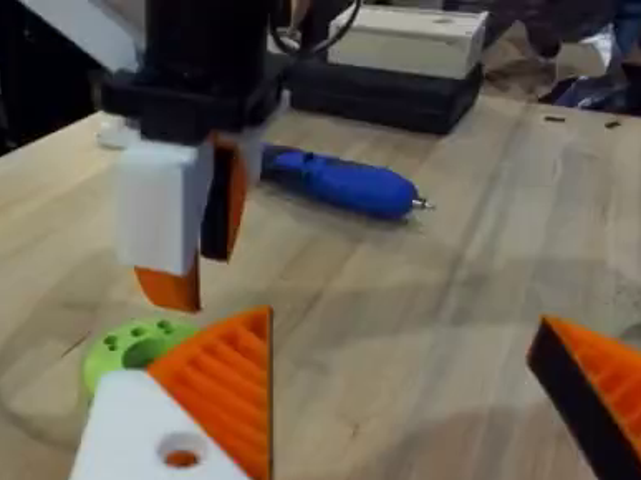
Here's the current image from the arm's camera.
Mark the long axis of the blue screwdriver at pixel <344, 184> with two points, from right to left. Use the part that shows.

<429, 208> and <261, 161>

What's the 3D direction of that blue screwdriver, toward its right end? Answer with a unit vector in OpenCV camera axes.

[0.84, 0.29, -0.46]

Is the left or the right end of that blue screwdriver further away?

Left

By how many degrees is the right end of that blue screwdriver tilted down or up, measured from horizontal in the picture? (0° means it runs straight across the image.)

15 deg down

